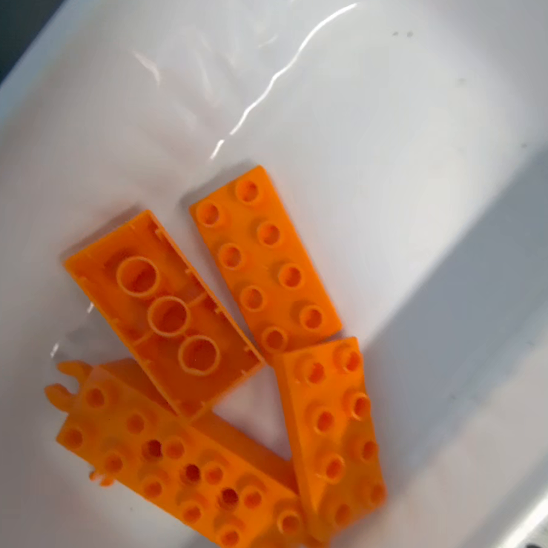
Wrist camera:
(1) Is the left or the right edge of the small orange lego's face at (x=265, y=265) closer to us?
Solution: right
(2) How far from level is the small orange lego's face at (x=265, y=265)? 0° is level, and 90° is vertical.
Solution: 5 degrees
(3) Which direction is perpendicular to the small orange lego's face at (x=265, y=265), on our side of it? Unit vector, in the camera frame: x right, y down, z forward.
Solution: x=-0.21, y=-0.08, z=-0.98
